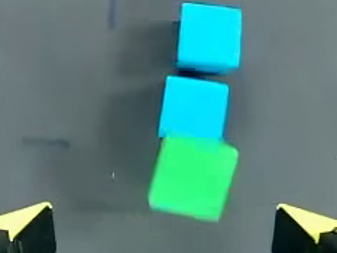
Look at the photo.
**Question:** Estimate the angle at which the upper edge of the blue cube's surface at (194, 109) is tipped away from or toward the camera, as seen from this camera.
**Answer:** 0 deg

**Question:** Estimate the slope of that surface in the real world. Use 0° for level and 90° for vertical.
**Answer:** 0 deg

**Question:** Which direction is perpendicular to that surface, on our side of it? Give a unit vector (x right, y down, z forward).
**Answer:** x=0.00, y=0.06, z=-1.00

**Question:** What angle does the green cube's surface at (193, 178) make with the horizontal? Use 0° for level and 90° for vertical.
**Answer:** 1 deg

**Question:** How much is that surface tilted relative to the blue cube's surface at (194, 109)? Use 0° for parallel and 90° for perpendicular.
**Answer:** 1 deg

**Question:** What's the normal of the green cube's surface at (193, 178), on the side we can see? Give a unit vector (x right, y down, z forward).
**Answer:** x=-0.01, y=0.06, z=-1.00

